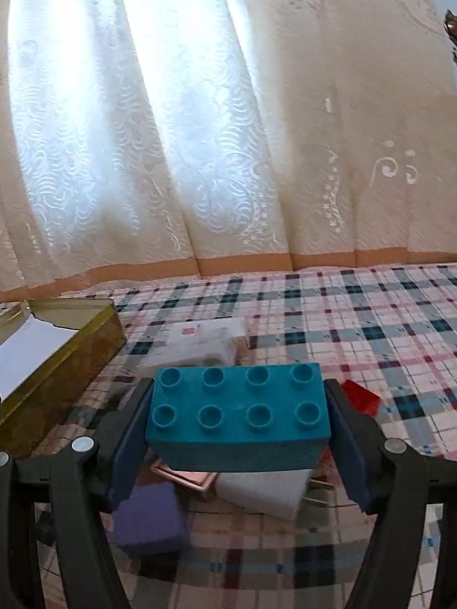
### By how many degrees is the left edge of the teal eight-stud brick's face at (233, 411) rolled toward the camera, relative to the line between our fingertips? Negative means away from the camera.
-5

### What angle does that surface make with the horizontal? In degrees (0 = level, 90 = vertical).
18 degrees

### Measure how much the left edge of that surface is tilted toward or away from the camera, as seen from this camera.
Away by 6 degrees

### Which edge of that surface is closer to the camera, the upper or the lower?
Lower

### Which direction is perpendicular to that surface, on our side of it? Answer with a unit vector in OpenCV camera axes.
(-0.10, -0.72, -0.69)

